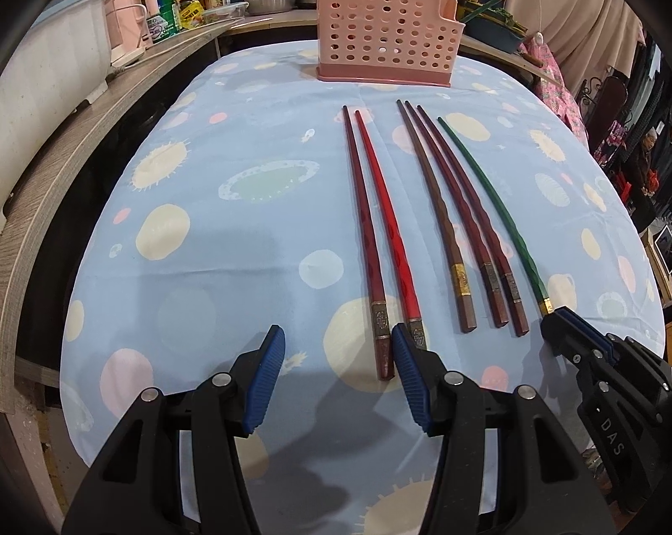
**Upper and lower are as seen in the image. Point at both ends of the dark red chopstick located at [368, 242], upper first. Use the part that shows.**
[344, 106] and [386, 380]

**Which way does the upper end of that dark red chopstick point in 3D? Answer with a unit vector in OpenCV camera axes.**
x=-0.07, y=-0.89, z=0.45

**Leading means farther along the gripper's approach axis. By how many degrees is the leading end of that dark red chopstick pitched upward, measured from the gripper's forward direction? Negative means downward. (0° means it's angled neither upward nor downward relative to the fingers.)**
47

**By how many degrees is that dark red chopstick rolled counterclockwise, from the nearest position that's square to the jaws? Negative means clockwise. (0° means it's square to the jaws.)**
5

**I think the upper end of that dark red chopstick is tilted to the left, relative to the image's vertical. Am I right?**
yes

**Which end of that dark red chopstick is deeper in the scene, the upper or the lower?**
upper

